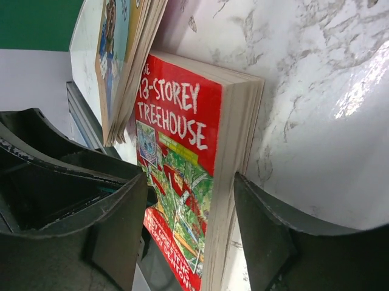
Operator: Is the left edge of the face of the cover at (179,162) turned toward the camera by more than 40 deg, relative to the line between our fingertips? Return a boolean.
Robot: false
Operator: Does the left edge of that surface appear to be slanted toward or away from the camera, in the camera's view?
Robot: away from the camera
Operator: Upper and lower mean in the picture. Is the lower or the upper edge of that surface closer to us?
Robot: the upper edge
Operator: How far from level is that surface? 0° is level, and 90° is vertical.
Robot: 5 deg
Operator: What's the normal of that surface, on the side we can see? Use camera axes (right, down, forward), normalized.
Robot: x=-0.84, y=0.20, z=-0.50
